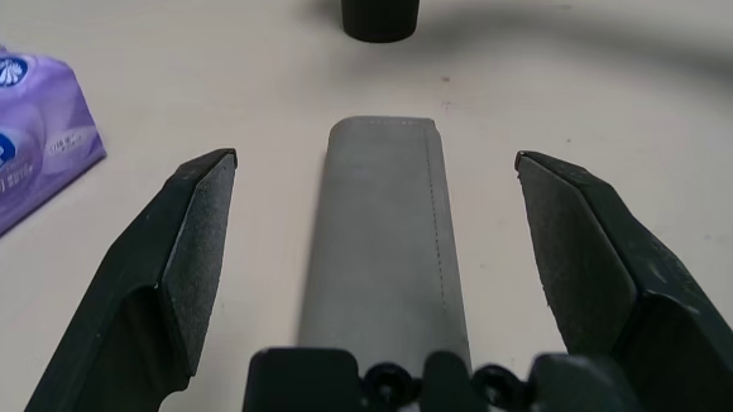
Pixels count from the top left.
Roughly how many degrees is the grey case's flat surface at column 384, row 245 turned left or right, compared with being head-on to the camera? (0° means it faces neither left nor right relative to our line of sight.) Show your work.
Normal (right, down, forward): (0.00, -0.69, -0.72)
Result: 2 degrees right.
